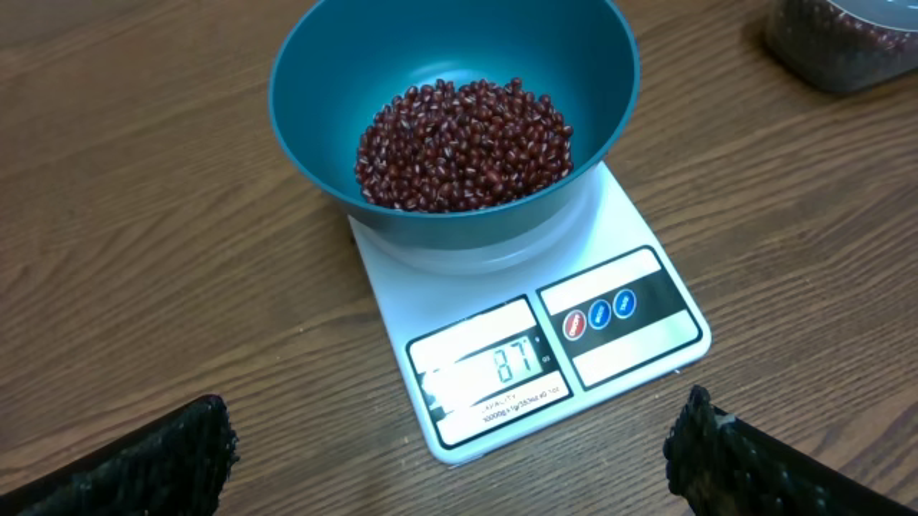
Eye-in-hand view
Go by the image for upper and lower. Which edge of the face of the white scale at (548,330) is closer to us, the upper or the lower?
Lower.

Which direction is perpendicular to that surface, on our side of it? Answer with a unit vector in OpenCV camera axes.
[-0.05, -0.37, -0.93]

